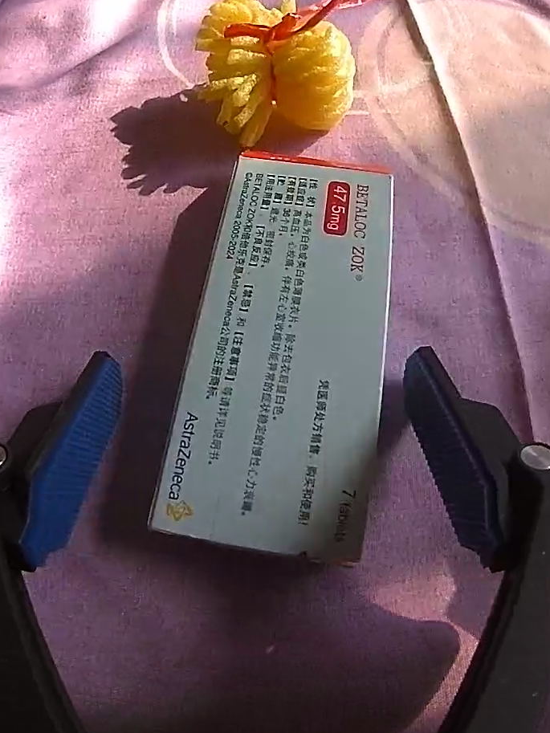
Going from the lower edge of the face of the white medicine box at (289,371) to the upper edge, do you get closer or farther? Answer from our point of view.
farther
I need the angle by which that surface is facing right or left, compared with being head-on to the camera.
0°
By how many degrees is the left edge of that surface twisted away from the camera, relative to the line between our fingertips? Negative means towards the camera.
3
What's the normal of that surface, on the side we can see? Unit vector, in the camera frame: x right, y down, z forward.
(-0.02, -0.27, -0.96)
